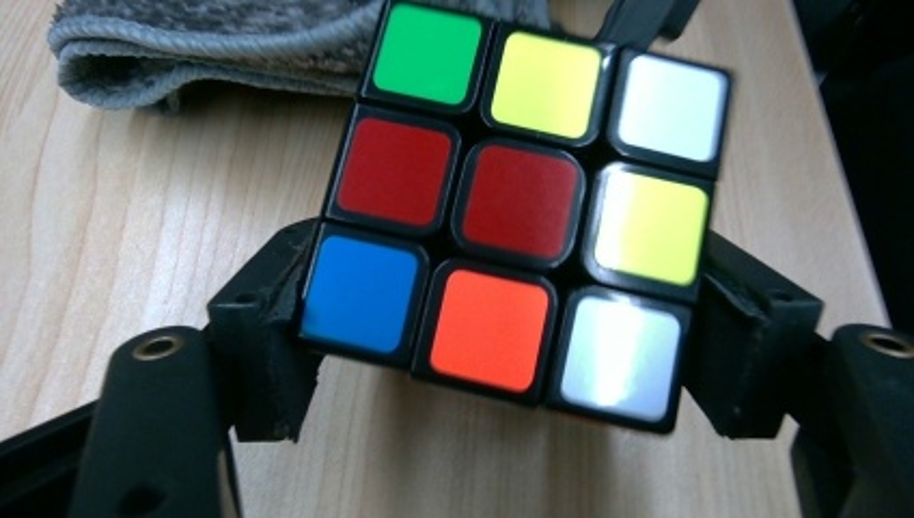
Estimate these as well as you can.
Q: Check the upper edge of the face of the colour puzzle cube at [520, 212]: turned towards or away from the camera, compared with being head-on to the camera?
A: Away from the camera.
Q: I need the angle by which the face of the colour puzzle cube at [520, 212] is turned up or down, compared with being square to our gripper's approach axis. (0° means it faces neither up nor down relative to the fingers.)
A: Up by 25°.
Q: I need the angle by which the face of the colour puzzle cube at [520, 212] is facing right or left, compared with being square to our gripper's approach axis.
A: Left by 2°.
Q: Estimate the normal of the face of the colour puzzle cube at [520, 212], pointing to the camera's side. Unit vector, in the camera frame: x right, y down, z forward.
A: (-0.03, -0.13, -0.99)
